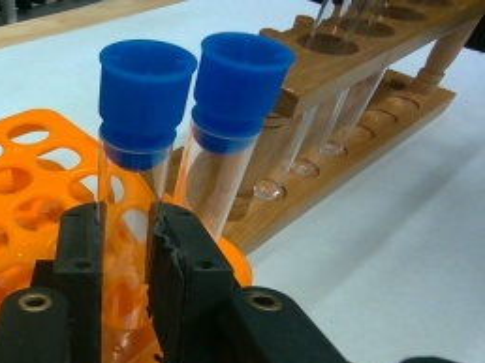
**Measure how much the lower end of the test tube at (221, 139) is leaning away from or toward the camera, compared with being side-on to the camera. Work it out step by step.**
Ends: lower (194, 232); upper (251, 35)
Axis, upper to lower (right, down, forward): x=-0.23, y=0.67, z=0.70
Result: away by 43 degrees

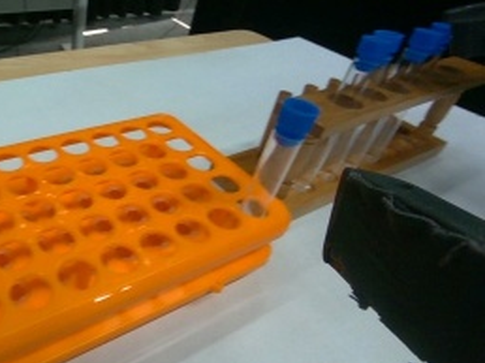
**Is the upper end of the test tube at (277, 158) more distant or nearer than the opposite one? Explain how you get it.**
Ends: upper (303, 99); lower (253, 215)
Axis, lower to upper (right, down, forward): x=0.25, y=-0.70, z=-0.66
Result: nearer

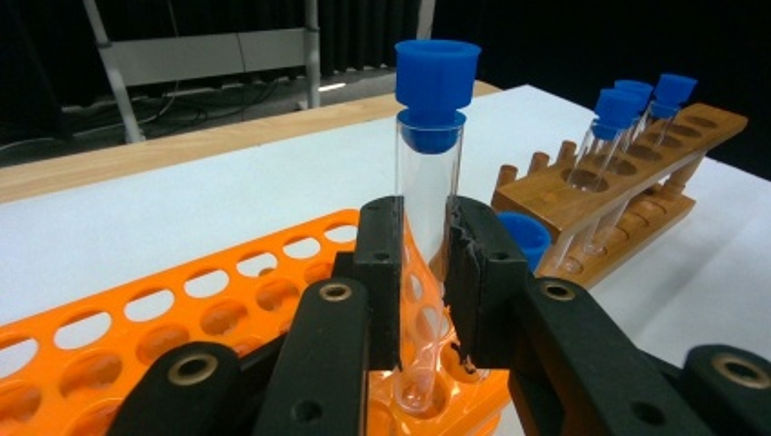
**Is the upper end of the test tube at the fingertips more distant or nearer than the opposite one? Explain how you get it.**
Ends: upper (437, 40); lower (418, 413)
Axis, lower to upper (right, down, forward): x=-0.01, y=-0.86, z=-0.50
Result: nearer

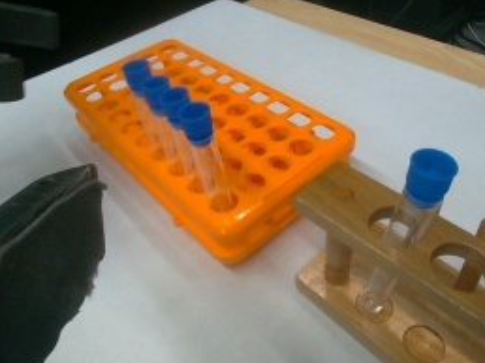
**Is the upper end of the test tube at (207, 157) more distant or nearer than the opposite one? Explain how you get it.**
Ends: upper (191, 102); lower (223, 212)
Axis, lower to upper (right, down, forward): x=-0.16, y=-0.69, z=-0.71
Result: nearer

